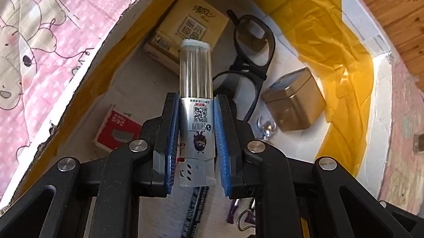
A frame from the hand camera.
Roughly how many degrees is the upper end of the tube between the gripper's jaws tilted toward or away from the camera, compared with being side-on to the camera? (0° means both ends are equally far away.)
Away by 13 degrees.
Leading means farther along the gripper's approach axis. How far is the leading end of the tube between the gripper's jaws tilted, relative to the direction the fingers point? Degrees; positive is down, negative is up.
-45
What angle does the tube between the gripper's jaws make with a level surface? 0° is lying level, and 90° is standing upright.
8 degrees.
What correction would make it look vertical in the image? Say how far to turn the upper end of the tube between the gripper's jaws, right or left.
Turn it right by 2 degrees.
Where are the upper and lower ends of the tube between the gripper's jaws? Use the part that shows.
194,39 and 198,186
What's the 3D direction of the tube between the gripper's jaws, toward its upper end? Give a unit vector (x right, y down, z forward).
[-0.05, -0.98, 0.18]
